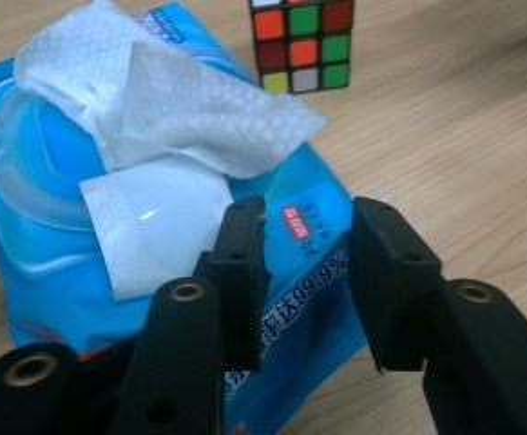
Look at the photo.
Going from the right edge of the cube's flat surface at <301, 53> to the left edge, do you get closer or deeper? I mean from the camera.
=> Closer
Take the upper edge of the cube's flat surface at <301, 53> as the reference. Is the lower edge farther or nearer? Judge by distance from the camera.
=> Farther
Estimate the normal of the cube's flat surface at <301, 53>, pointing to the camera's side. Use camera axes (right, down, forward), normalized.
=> [0.10, 0.75, -0.65]
